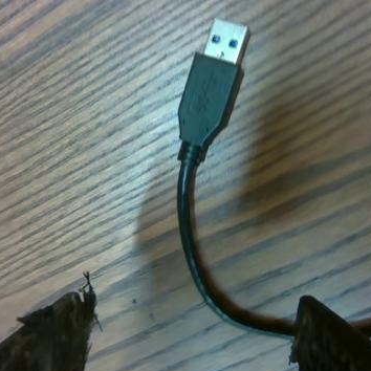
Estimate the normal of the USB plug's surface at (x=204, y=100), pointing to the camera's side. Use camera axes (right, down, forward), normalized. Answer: x=-0.25, y=0.16, z=-0.95
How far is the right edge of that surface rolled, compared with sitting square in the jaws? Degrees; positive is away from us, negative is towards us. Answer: -12
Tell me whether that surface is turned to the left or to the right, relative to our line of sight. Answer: left
